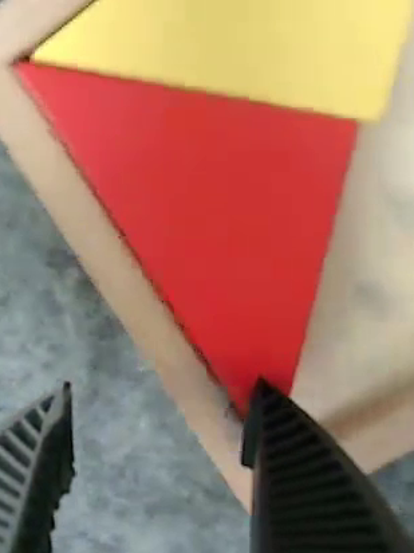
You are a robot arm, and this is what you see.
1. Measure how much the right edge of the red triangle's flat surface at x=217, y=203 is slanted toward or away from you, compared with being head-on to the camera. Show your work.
Normal (right, down, forward): [-0.01, 0.17, -0.99]
Result: 0 degrees
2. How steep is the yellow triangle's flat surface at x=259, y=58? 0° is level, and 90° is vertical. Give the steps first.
Normal (right, down, forward): [-0.01, 0.18, -0.98]
Up: [-0.02, 0.09, -1.00]
Result: 5 degrees
